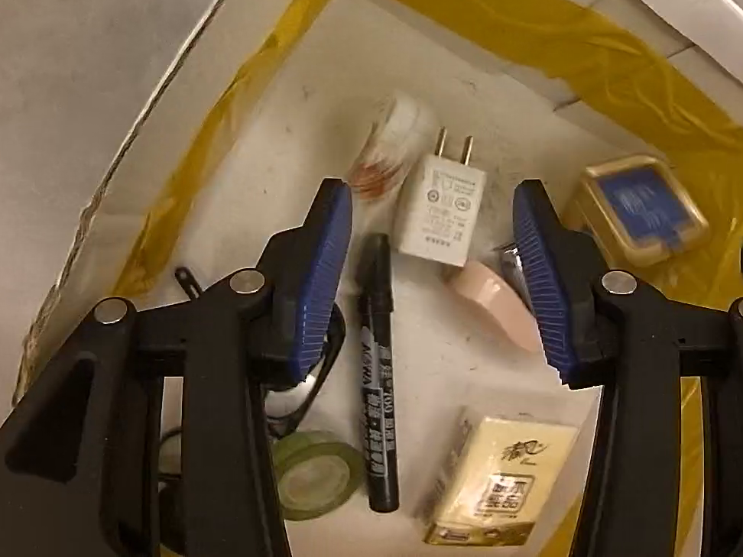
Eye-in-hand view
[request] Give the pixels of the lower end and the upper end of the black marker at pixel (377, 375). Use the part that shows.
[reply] (385, 513) and (372, 233)
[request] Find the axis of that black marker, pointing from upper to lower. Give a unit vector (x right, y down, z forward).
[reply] x=0.02, y=0.99, z=0.10
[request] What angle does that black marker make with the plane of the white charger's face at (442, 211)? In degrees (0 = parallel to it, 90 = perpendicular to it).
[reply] 2 deg
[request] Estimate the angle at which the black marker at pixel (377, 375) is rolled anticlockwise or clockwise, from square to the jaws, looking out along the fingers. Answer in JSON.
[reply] {"direction": "anticlockwise", "degrees": 2}
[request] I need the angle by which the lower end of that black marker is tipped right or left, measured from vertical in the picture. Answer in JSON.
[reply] {"direction": "right", "degrees": 3}
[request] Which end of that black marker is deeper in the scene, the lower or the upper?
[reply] the lower end
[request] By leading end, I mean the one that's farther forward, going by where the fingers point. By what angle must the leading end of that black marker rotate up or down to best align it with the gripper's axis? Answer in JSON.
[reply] {"turn": "down", "degrees": 55}
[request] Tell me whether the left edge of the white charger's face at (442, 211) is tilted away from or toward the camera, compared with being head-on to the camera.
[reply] toward
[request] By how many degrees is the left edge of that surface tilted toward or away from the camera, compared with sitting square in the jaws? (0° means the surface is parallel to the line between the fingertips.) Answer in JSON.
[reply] {"direction": "toward", "degrees": 16}
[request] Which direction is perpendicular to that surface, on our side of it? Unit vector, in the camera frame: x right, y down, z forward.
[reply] x=0.18, y=0.13, z=-0.97
